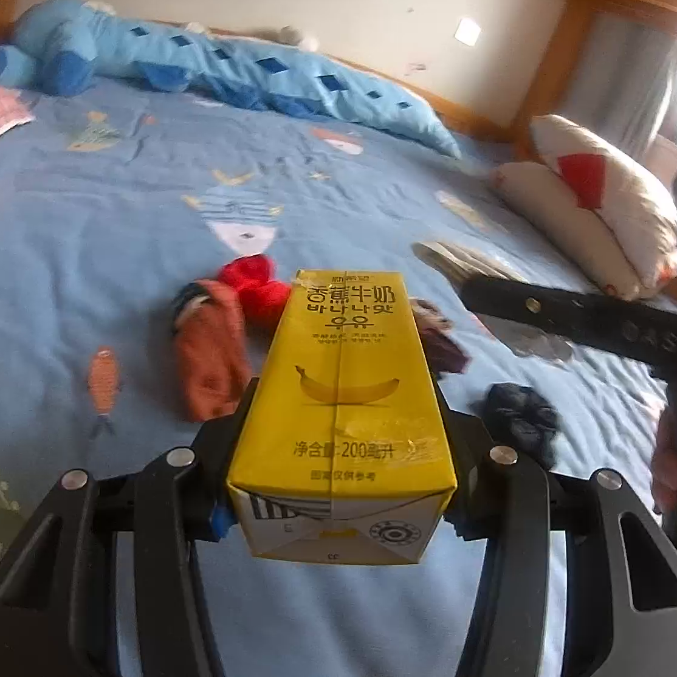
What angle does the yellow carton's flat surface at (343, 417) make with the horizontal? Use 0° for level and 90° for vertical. 22 deg
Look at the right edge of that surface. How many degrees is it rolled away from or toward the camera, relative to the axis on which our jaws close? toward by 1 deg
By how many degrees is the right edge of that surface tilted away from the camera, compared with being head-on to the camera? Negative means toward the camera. -1
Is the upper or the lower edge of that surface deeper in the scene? upper
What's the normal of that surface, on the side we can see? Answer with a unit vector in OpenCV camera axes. [-0.01, -0.84, -0.54]
